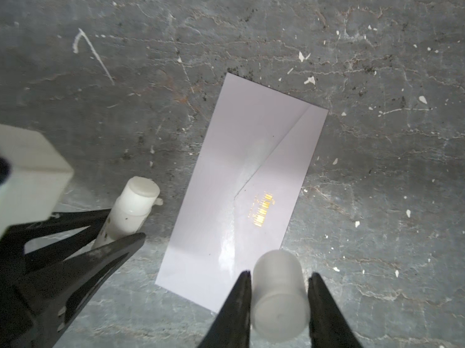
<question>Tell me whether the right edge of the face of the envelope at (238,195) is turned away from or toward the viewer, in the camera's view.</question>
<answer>toward</answer>
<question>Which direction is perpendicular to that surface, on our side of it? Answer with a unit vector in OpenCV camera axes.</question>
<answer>[-0.30, 0.04, -0.95]</answer>
